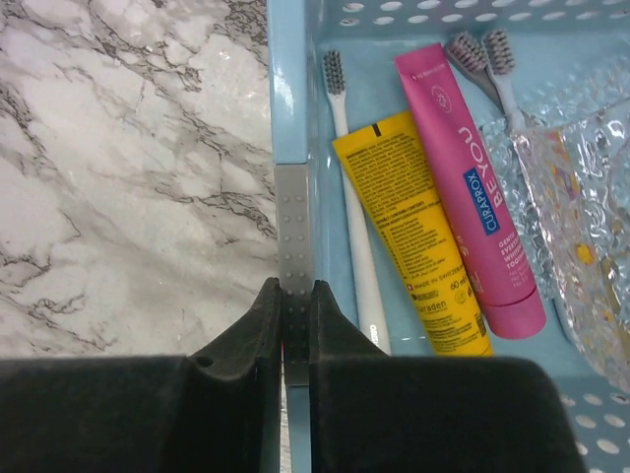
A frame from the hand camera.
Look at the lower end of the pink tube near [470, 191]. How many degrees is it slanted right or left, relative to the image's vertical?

right by 21 degrees

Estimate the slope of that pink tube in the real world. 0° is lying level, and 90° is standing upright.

4 degrees

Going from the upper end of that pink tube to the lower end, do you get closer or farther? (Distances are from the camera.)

farther

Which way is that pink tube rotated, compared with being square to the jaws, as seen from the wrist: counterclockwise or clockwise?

counterclockwise

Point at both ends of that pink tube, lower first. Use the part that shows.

[525, 337] and [415, 48]

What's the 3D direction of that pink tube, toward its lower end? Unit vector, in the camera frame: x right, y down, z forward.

(0.41, 0.90, 0.14)

